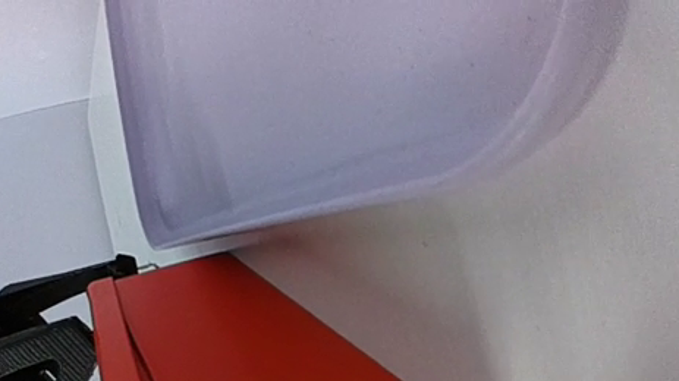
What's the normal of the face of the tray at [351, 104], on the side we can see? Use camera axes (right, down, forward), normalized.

[-0.84, 0.10, -0.53]

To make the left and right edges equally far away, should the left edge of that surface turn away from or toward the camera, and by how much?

Turn it 56° toward the camera.

